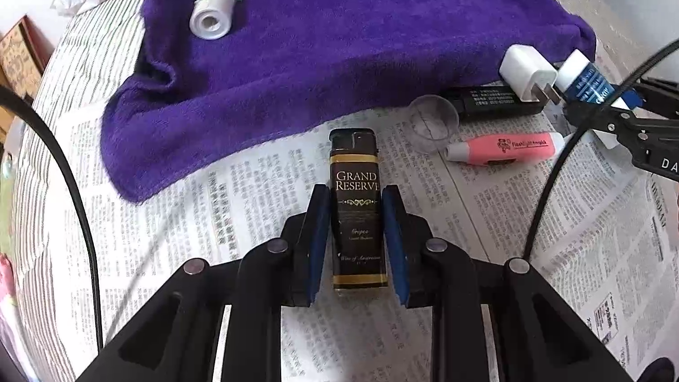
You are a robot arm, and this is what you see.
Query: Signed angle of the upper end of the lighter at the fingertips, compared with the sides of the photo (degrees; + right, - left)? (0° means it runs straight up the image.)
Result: -3
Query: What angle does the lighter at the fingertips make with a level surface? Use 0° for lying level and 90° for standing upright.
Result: 3 degrees.
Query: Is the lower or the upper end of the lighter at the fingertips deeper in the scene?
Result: Upper.
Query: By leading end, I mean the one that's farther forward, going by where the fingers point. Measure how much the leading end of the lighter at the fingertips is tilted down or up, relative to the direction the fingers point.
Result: 44 degrees up.
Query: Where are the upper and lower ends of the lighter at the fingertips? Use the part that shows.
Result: (351, 128) and (359, 288)
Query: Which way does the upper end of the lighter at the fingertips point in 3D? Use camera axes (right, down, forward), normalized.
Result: [-0.03, -0.96, 0.29]
